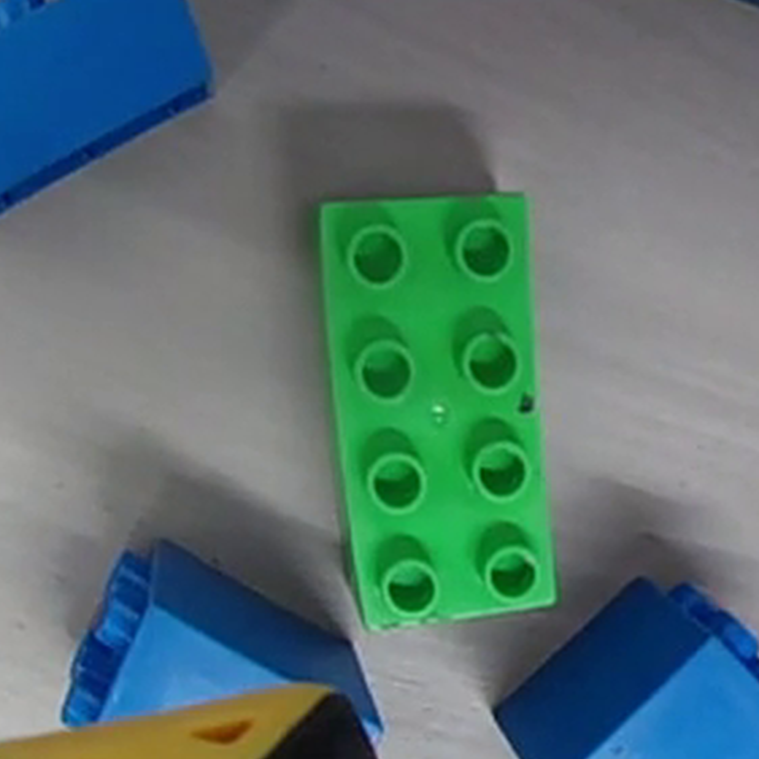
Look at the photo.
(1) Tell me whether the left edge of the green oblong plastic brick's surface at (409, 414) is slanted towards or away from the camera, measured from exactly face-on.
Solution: towards
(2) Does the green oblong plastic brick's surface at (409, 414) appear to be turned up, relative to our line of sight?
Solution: no
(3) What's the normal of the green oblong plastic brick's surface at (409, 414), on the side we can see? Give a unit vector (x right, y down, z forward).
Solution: [0.14, 0.12, -0.98]
